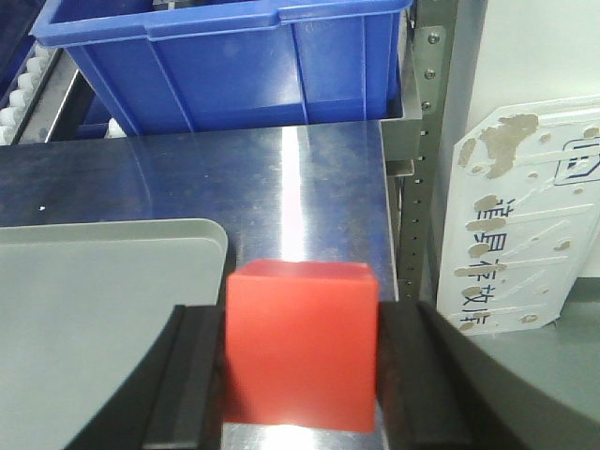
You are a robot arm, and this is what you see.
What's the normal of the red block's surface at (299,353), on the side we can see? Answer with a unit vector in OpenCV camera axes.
(-0.04, 0.18, -0.98)
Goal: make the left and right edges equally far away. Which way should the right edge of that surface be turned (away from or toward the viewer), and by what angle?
turn it 3° away from the viewer
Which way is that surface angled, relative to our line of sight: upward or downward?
down
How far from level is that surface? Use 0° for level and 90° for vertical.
52°
